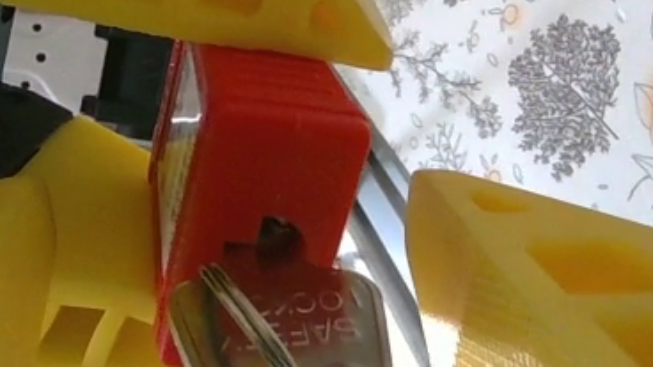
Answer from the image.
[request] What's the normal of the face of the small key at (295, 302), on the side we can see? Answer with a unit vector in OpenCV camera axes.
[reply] [-0.04, -0.83, -0.55]
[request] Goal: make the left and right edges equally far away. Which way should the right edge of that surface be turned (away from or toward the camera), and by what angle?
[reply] Turn it away from the camera by 5 degrees.
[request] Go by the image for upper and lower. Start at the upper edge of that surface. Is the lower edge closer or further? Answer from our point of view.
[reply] Closer.
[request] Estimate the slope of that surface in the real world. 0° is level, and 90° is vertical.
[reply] 69 degrees.
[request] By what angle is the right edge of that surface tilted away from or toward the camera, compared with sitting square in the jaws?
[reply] Toward the camera by 5 degrees.
